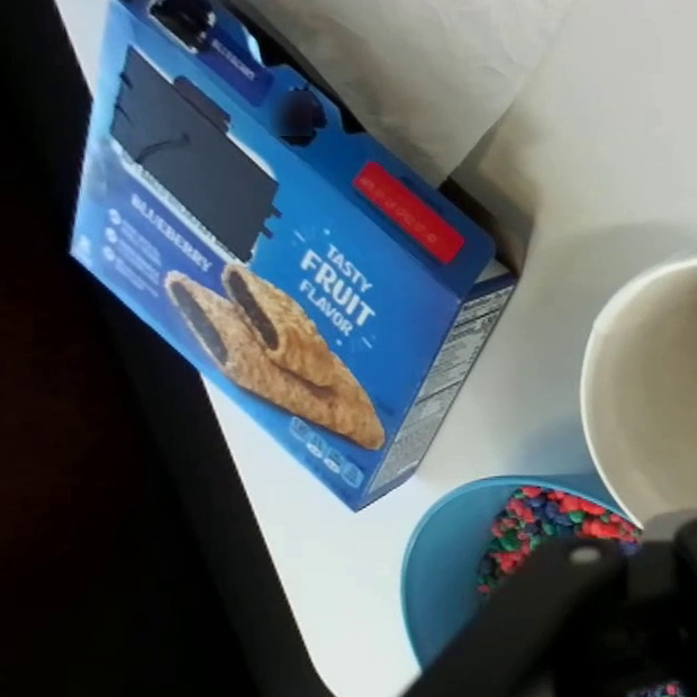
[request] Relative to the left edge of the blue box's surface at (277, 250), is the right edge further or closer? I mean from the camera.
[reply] closer
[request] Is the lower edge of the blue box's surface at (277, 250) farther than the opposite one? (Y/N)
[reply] Y
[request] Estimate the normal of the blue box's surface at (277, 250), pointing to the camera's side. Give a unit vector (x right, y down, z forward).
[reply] x=-0.69, y=0.31, z=-0.65
